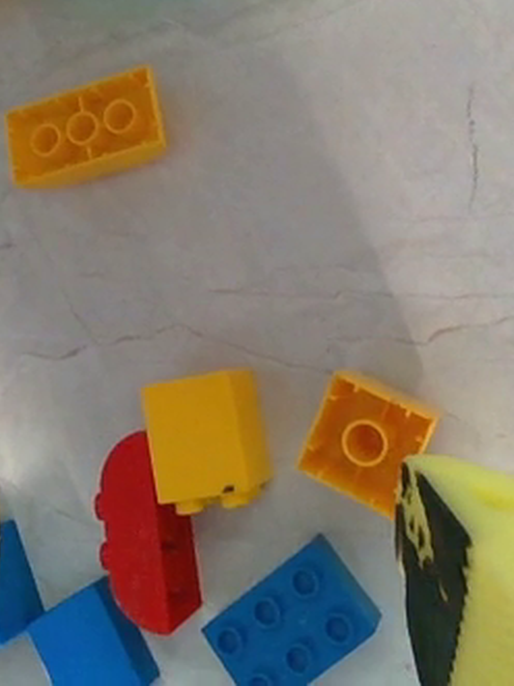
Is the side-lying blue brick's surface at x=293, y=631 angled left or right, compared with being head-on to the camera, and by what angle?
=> left by 13 degrees
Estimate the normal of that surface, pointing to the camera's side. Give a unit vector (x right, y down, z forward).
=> x=-0.25, y=-0.05, z=-0.97
